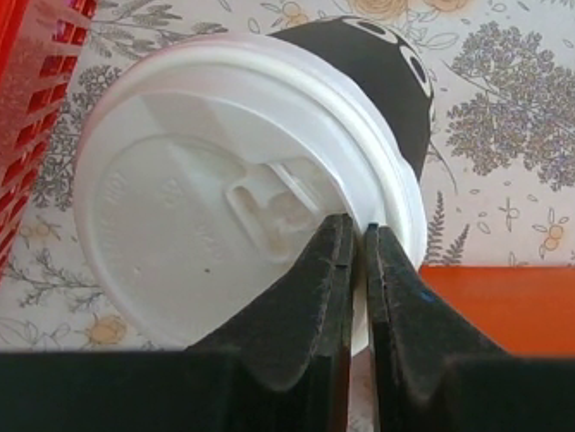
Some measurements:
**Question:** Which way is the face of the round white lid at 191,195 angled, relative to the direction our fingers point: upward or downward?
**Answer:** up

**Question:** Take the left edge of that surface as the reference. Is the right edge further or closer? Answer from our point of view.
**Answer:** closer

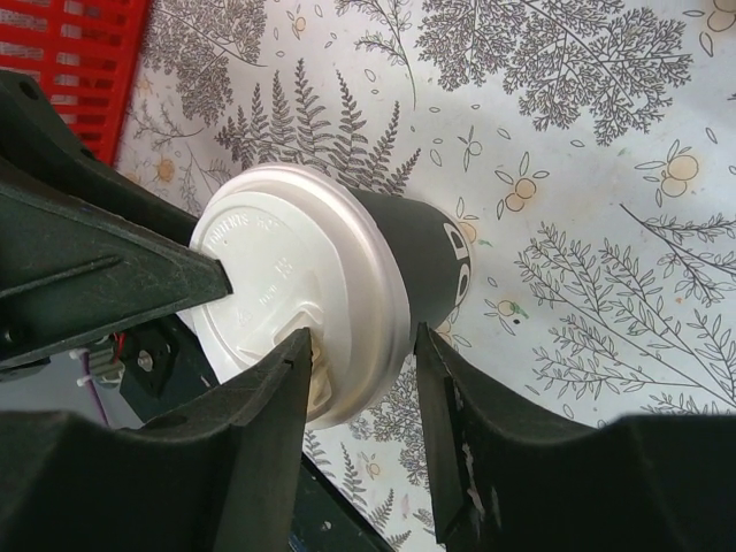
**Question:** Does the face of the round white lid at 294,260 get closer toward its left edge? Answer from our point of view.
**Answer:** no

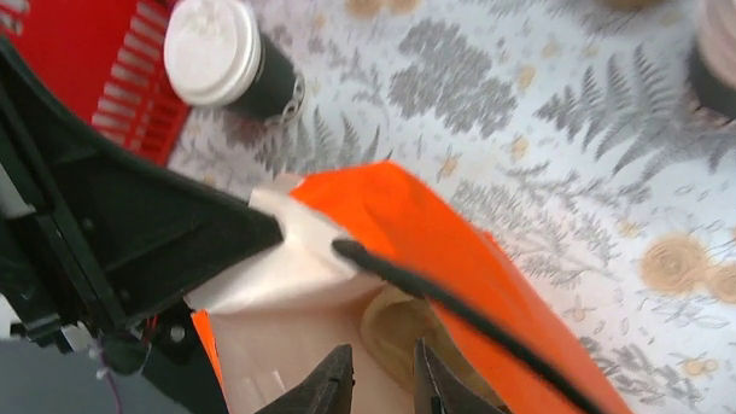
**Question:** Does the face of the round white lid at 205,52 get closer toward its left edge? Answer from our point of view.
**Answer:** no

